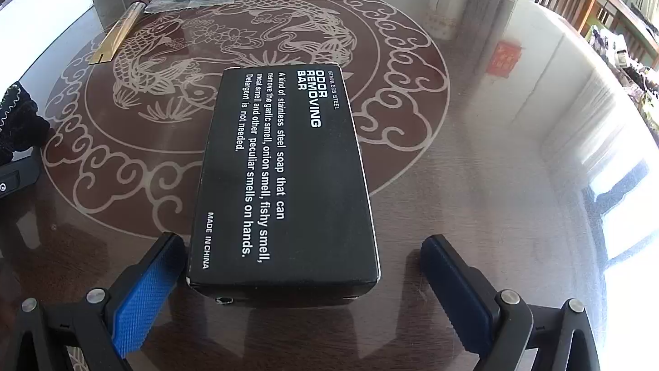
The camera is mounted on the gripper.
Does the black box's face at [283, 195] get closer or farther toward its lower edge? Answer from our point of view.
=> Closer
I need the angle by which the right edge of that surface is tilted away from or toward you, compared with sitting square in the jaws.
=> 1° toward
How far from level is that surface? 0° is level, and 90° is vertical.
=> 1°
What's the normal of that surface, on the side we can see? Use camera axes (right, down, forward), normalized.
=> (0.07, -0.51, -0.86)
